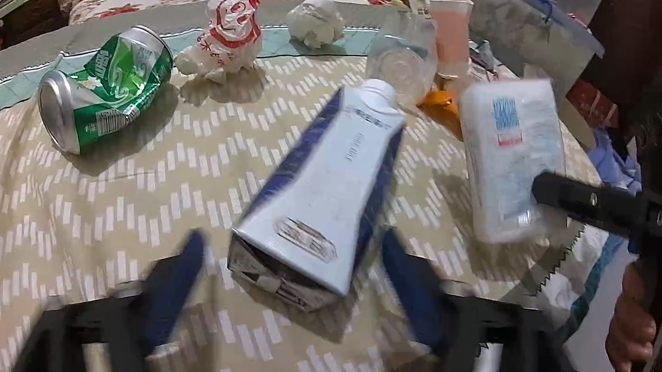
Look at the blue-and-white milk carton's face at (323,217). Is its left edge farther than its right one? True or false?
false
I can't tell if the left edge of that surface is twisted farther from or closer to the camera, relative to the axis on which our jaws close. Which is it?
closer
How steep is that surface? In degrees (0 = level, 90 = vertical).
4°
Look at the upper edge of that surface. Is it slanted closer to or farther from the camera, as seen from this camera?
farther
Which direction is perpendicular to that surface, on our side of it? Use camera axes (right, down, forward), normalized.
[0.27, -0.52, -0.81]
